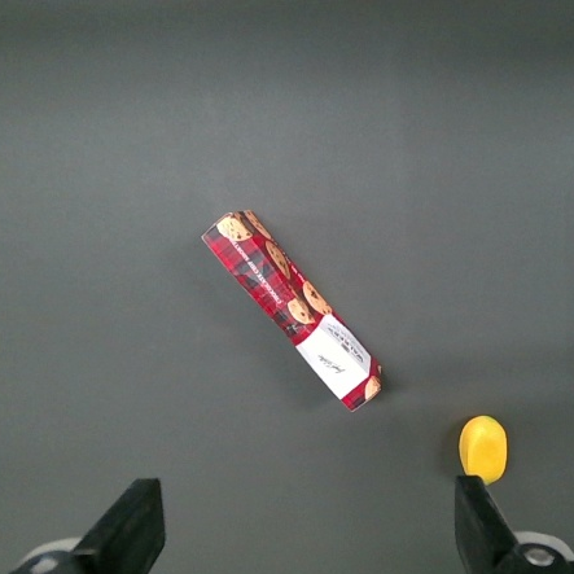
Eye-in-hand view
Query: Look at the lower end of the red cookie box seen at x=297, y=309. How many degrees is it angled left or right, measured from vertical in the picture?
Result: 40 degrees right
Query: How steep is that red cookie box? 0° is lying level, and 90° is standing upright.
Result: 1 degree
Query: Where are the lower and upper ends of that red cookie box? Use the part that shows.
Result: x=371, y=398 and x=221, y=218
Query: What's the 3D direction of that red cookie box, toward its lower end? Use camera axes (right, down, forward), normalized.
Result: (0.64, 0.77, -0.02)
